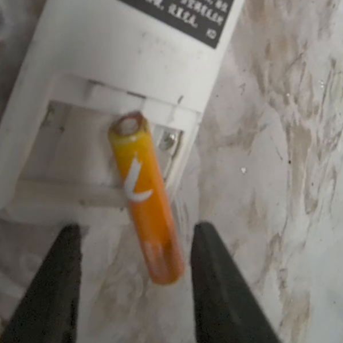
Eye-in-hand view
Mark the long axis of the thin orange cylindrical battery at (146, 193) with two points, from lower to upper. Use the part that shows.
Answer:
(170, 283) and (124, 115)
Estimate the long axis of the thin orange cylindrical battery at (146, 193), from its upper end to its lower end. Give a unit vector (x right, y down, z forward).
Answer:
[0.21, 0.78, 0.58]
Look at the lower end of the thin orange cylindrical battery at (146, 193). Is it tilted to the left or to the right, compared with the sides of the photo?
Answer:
Right.
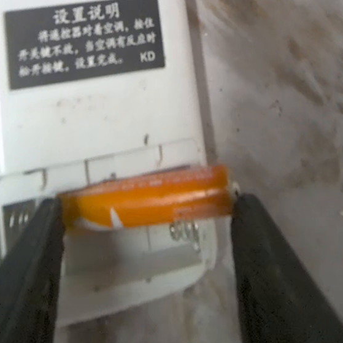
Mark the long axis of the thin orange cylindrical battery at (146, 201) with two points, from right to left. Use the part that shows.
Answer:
(230, 187) and (60, 216)
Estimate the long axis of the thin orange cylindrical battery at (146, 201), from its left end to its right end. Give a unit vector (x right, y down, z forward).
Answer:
[0.98, -0.16, -0.10]
